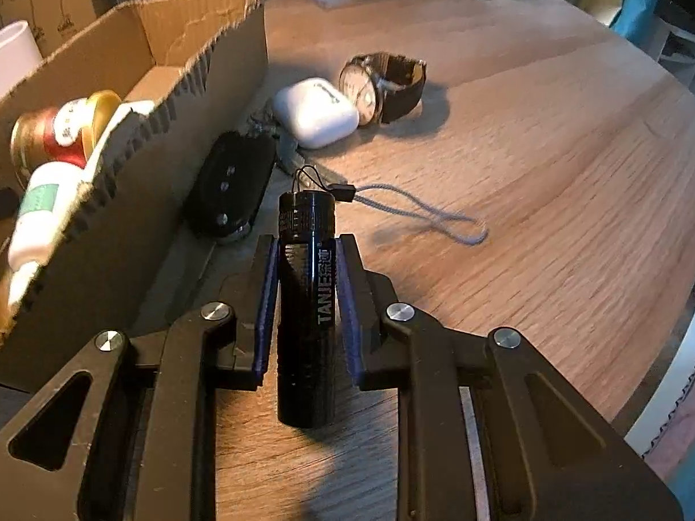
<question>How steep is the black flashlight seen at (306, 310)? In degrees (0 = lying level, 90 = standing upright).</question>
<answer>26°</answer>
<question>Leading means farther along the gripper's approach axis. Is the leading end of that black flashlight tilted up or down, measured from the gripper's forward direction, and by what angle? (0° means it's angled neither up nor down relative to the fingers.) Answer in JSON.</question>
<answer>{"direction": "up", "degrees": 55}</answer>
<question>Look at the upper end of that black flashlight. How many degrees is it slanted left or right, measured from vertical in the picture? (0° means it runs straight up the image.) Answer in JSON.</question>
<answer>{"direction": "none", "degrees": 0}</answer>
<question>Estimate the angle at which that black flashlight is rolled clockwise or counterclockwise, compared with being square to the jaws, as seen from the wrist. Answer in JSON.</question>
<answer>{"direction": "none", "degrees": 0}</answer>
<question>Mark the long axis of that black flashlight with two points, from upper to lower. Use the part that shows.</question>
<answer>(306, 189) and (306, 429)</answer>
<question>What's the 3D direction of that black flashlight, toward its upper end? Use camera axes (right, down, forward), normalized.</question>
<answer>x=-0.02, y=-1.00, z=0.04</answer>
